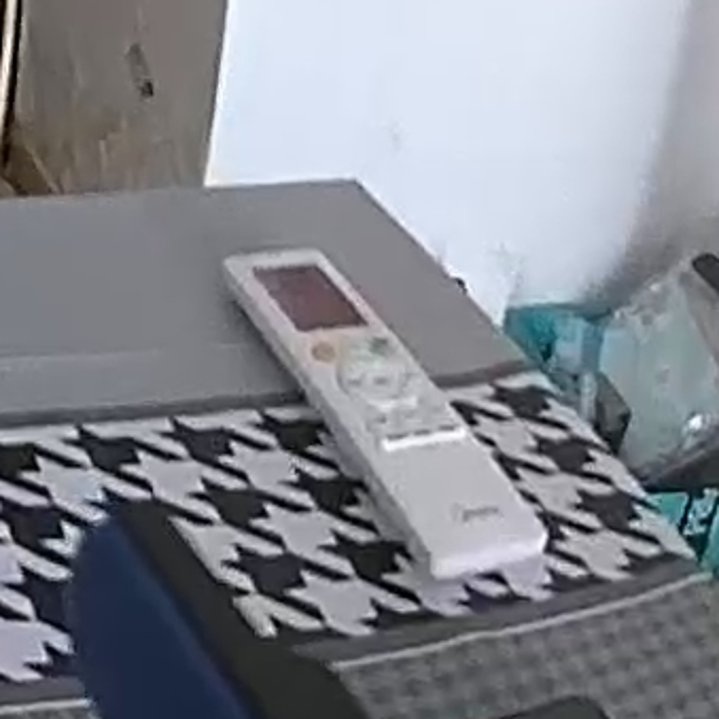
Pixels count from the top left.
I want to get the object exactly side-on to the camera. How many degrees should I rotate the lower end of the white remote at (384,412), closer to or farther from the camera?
turn it 43 degrees farther from the camera
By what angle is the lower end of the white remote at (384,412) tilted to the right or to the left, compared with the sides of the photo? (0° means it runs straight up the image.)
36 degrees right
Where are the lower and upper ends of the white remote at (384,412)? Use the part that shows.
(507,590) and (252,238)
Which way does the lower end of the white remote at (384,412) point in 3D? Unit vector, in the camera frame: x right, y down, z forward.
[0.46, 0.55, -0.70]
